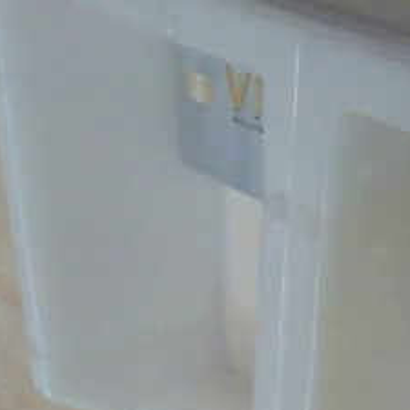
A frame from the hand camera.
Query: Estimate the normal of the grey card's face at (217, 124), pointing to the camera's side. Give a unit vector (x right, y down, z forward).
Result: [-0.78, 0.20, -0.59]
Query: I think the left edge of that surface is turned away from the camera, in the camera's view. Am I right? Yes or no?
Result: yes
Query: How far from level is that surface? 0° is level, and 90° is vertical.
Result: 0 degrees
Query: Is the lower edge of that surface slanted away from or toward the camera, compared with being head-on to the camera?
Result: away
